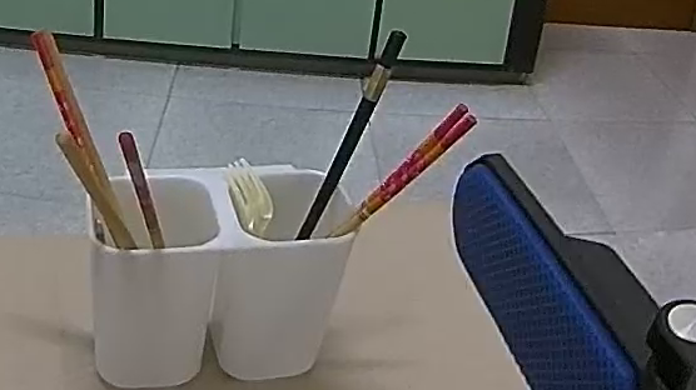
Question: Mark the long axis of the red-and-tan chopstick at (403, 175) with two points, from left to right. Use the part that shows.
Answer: (335, 238) and (469, 111)

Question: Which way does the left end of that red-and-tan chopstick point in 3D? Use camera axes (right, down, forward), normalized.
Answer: [-0.59, 0.56, 0.58]

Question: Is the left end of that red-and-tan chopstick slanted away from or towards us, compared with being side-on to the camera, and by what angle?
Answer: away from us by 32°

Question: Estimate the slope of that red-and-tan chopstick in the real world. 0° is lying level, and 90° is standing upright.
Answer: 61°

